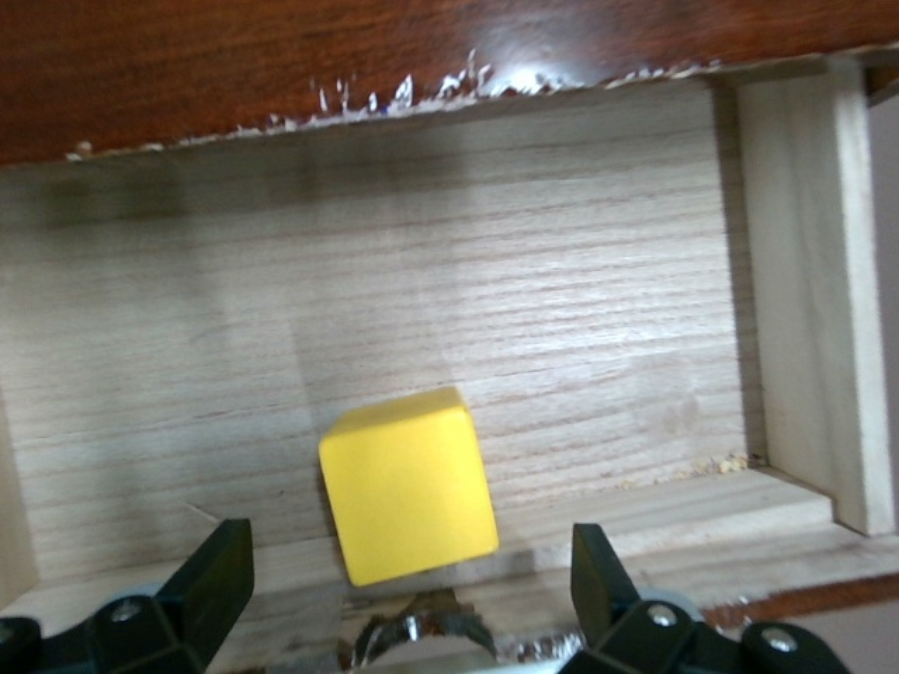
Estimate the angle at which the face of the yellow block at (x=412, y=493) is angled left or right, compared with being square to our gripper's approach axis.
Right by 2 degrees
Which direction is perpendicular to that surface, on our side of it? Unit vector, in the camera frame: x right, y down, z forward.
x=0.04, y=0.00, z=-1.00
